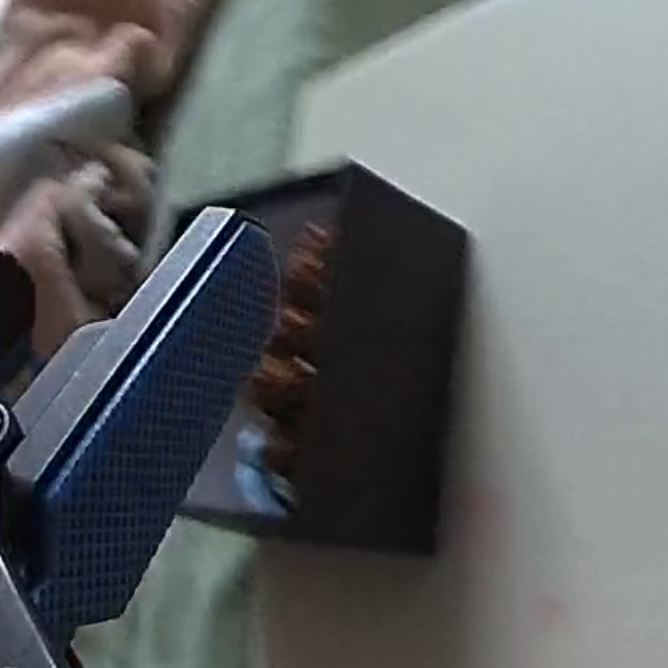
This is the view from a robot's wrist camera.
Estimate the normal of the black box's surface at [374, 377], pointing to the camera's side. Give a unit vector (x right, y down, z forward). x=0.67, y=-0.08, z=-0.74
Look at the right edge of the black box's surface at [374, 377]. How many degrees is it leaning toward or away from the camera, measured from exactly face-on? Away by 44°
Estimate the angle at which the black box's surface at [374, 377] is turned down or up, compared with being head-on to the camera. Up by 5°
